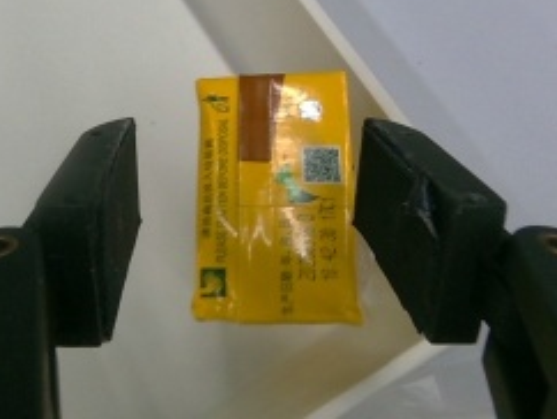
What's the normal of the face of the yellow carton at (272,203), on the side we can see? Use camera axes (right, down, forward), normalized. [0.02, -0.14, -0.99]
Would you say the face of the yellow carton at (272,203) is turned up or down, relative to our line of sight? Up.
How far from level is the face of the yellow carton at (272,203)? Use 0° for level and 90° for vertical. 2 degrees.
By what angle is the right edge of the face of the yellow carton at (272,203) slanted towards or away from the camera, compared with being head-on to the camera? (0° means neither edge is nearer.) 0 degrees.
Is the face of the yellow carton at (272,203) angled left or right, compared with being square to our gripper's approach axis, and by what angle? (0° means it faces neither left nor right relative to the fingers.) 7 degrees left.
